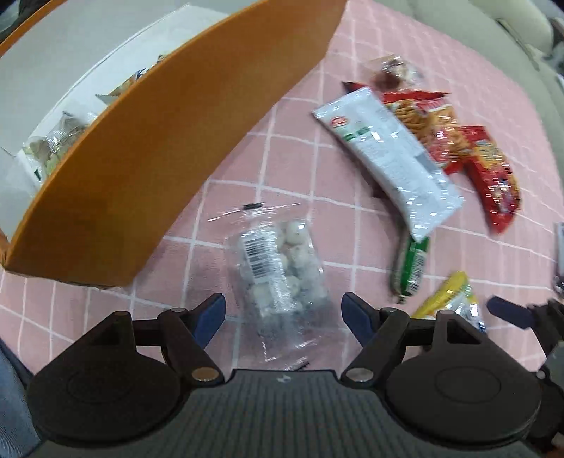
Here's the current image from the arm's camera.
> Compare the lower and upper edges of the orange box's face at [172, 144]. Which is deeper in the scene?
lower
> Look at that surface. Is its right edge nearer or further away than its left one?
further away
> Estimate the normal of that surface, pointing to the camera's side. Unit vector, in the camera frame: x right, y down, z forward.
x=0.83, y=0.55, z=-0.01
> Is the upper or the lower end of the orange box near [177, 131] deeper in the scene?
upper
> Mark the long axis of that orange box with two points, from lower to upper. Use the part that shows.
[57, 310] and [347, 0]
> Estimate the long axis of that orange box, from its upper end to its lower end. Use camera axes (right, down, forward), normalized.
x=-0.54, y=0.80, z=-0.26
